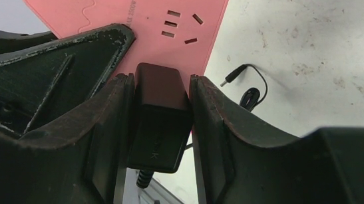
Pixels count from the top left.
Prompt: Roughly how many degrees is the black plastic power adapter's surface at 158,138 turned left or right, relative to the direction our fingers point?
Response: Right by 5°

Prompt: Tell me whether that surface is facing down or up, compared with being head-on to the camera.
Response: Down

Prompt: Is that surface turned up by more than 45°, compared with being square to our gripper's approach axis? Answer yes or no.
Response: No

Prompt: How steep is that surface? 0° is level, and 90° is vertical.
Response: 68°

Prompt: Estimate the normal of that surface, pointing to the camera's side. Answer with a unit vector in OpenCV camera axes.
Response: x=0.12, y=0.46, z=-0.88

